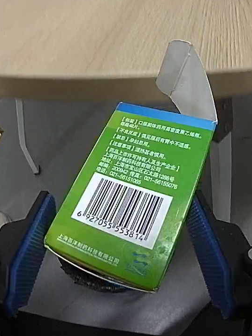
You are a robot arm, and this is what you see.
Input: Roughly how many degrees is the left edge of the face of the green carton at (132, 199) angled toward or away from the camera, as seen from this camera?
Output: away from the camera by 5 deg
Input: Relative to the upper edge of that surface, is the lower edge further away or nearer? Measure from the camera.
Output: nearer
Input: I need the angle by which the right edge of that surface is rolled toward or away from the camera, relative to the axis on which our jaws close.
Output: toward the camera by 7 deg
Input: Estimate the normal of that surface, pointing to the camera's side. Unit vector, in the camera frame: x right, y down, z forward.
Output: [-0.10, -0.45, -0.89]
